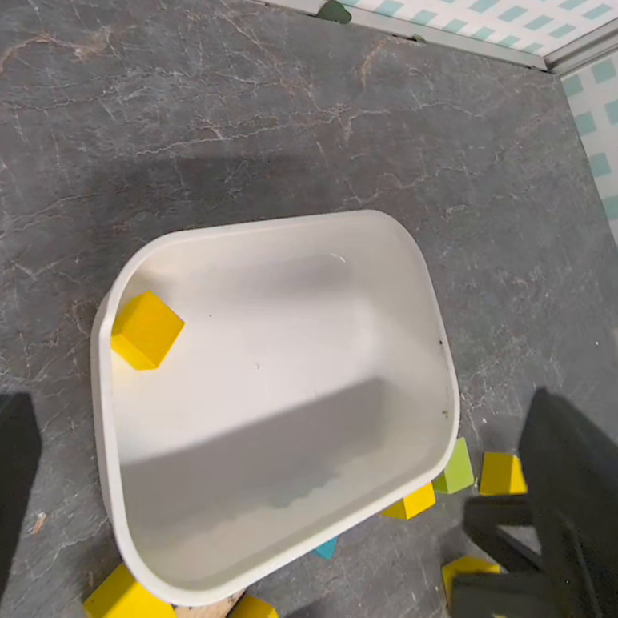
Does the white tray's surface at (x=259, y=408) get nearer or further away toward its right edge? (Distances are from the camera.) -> further away
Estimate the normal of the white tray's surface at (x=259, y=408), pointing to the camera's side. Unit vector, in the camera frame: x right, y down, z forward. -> x=0.57, y=-0.13, z=-0.81
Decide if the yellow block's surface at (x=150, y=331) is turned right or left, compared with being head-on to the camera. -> right
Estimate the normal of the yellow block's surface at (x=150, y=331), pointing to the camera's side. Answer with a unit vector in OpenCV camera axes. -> x=0.59, y=-0.04, z=-0.81
